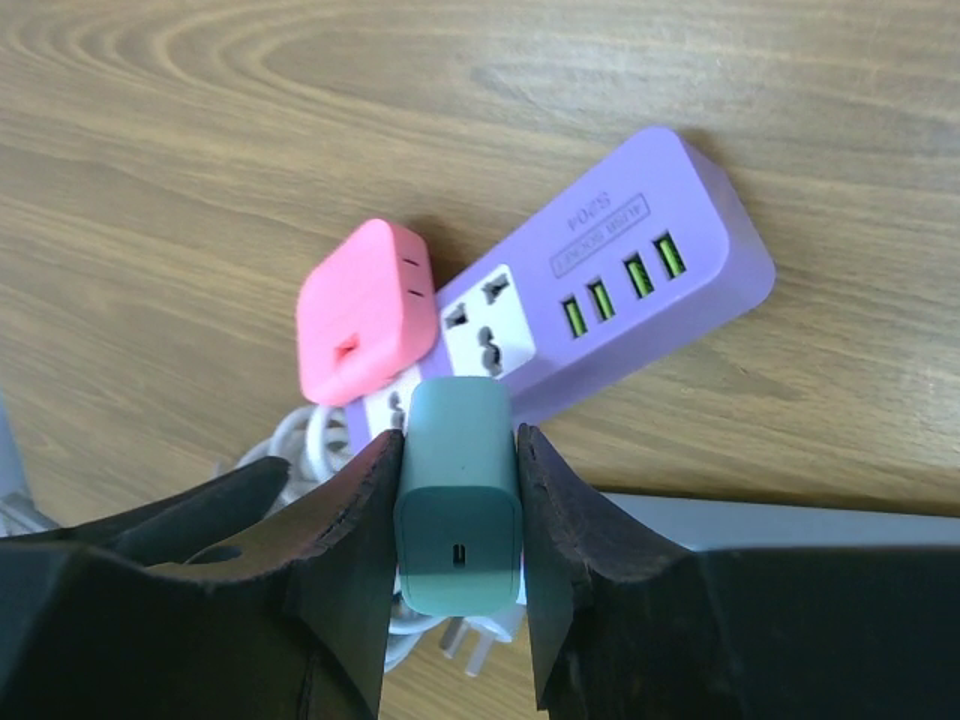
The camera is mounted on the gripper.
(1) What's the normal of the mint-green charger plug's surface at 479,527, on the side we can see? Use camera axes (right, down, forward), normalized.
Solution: [0.00, 0.43, -0.90]
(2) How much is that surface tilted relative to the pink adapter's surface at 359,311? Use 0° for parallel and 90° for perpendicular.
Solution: 52 deg.
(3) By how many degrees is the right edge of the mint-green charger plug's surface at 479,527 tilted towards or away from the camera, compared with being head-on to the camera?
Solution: 0 deg.
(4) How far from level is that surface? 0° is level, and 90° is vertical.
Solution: 28 deg.
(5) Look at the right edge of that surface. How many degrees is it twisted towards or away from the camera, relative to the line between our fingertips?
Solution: 0 deg.
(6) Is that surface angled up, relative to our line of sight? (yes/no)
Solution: No.
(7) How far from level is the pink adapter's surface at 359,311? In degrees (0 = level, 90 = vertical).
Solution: 31 deg.
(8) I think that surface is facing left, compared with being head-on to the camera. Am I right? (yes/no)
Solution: Yes.
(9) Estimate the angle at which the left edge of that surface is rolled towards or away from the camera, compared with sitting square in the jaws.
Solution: 40 deg away.
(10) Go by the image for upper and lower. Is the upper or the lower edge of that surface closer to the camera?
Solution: Lower.
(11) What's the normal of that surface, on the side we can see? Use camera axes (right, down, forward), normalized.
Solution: [-0.65, -0.13, -0.75]
